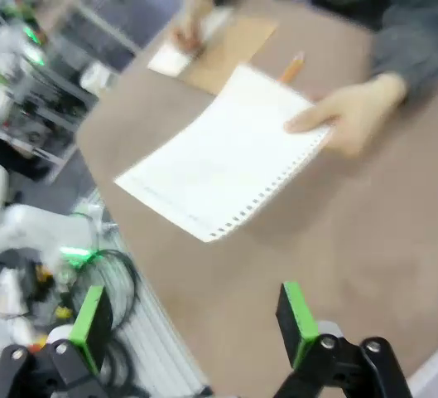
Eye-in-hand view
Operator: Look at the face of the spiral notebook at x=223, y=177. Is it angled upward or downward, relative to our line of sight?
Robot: Upward.
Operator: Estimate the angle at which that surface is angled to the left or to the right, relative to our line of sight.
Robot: 6 deg to the left.
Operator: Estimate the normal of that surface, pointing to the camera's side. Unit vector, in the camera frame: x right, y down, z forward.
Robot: [-0.09, -0.64, -0.76]
